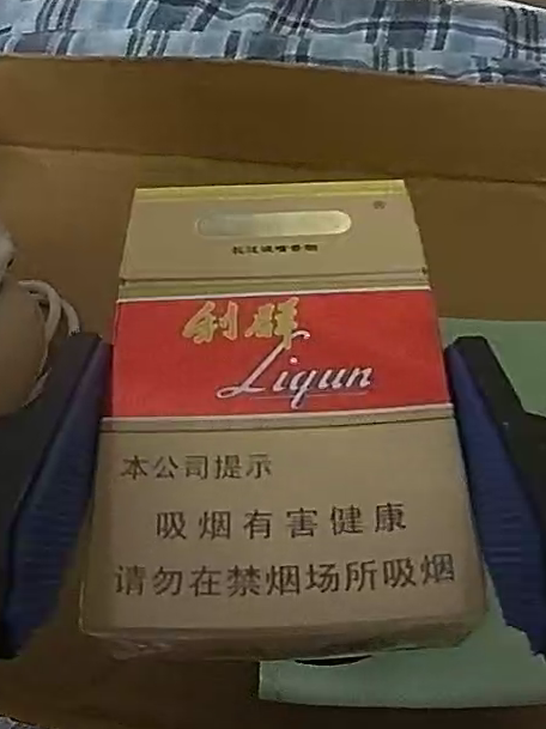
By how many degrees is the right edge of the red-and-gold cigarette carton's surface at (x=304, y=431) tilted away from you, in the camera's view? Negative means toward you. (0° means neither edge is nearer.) 0
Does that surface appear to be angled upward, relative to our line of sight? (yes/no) Yes.
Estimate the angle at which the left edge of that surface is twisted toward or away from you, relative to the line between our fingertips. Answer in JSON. {"direction": "away", "degrees": 2}
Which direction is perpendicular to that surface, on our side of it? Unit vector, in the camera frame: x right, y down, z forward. x=-0.03, y=-0.50, z=-0.87
